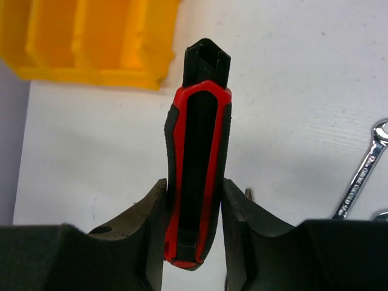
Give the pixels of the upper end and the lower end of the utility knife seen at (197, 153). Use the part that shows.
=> (207, 38) and (187, 270)
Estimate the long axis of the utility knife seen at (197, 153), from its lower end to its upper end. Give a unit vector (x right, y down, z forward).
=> x=0.08, y=-0.95, z=-0.30
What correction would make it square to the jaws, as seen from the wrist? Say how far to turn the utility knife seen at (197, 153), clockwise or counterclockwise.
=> turn it counterclockwise by 6 deg
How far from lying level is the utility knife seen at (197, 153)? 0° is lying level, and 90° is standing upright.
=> 14 deg
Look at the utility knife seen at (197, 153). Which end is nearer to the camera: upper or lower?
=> upper
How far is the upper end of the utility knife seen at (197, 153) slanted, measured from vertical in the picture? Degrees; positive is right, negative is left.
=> 5
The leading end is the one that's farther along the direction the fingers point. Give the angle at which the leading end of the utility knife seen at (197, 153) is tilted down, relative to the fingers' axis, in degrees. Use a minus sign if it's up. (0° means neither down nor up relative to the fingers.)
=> -60
